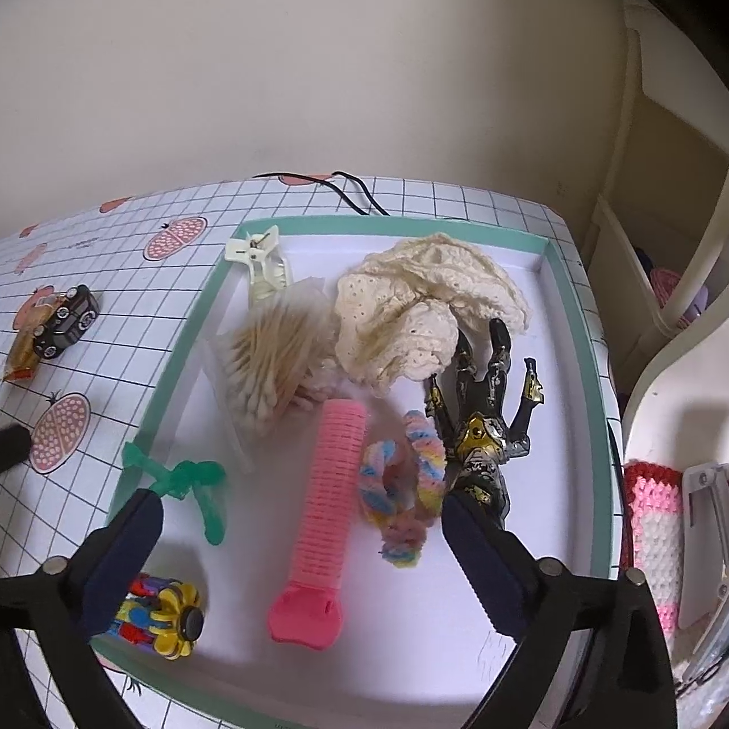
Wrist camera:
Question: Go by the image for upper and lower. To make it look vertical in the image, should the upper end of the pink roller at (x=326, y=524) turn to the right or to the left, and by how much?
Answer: turn it to the left by 11°

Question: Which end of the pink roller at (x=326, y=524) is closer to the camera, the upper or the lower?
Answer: the lower end

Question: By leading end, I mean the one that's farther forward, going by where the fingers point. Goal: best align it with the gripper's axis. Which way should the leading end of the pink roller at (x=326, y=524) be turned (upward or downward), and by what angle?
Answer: turn it downward by 45°

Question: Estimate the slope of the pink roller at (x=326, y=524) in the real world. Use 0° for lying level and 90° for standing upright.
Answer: 3°

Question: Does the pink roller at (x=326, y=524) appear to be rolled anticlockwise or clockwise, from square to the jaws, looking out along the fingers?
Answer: clockwise

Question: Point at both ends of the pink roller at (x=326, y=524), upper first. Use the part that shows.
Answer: (x=347, y=400) and (x=301, y=646)

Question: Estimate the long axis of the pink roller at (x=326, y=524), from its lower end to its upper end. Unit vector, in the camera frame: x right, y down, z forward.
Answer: [0.10, -0.81, 0.58]

